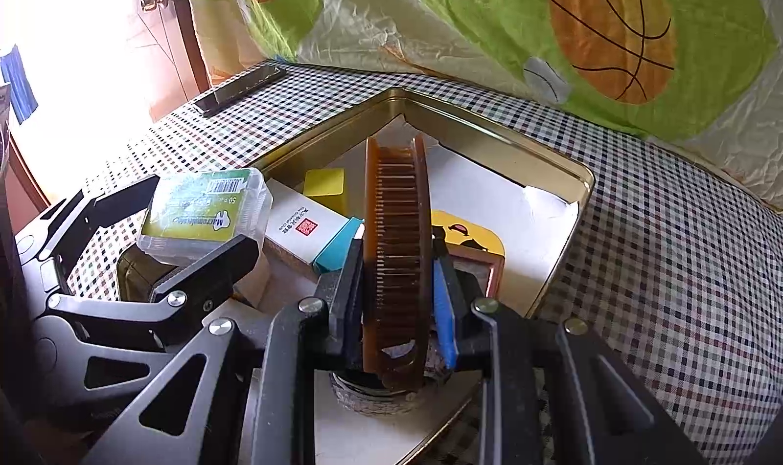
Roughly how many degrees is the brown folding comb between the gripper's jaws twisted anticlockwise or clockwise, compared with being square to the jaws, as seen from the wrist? 1 degree clockwise
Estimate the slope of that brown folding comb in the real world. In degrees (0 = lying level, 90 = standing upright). 29 degrees
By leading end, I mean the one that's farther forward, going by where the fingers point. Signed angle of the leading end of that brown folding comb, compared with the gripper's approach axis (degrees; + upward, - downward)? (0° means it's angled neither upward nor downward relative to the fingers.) 55
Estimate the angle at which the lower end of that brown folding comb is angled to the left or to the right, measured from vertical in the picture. 1 degree to the left
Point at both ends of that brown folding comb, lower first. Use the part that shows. <395, 389> and <399, 135>
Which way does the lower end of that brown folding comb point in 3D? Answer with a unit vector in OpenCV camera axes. x=-0.02, y=0.99, z=-0.14
